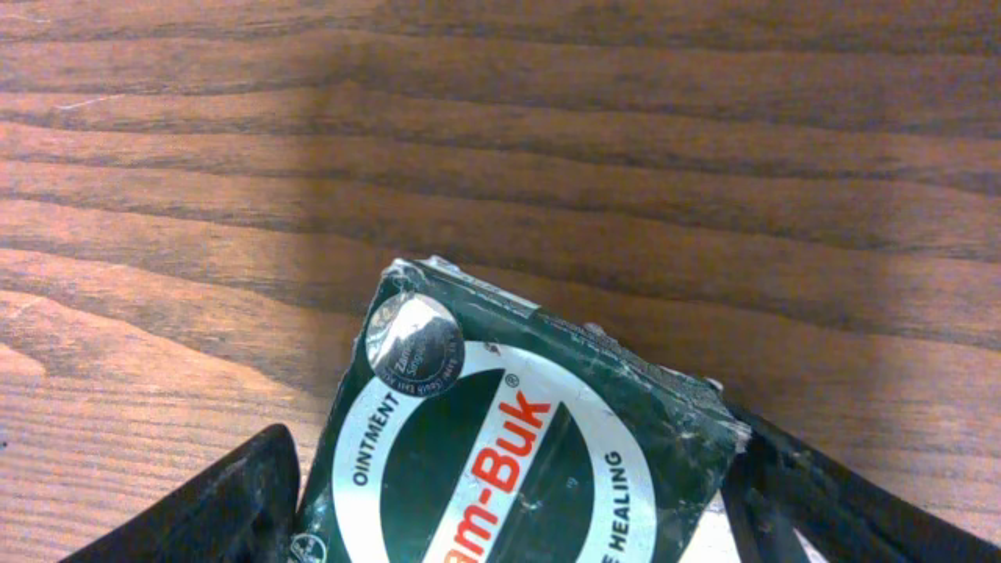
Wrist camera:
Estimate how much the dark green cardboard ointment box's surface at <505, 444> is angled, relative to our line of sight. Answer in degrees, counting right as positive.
-9

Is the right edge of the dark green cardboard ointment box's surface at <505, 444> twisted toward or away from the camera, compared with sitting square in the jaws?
Toward the camera

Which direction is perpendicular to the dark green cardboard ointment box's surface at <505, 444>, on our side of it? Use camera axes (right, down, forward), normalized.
[-0.15, 0.05, -0.99]

